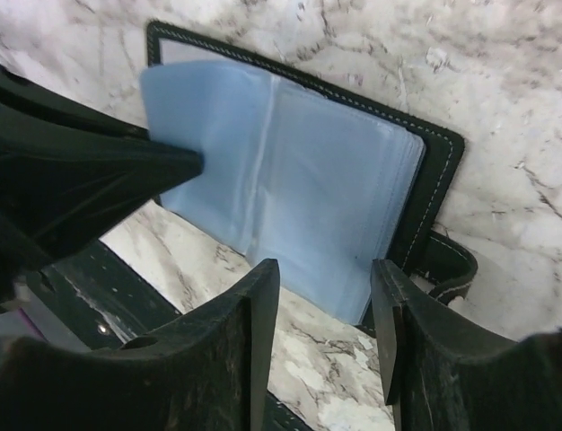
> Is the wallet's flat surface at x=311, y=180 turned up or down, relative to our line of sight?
down
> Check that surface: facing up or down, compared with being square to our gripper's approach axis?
up
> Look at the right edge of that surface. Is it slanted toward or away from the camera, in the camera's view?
toward the camera
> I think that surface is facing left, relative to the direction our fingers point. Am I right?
yes
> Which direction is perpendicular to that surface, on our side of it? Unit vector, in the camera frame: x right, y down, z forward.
x=-0.62, y=0.27, z=-0.73
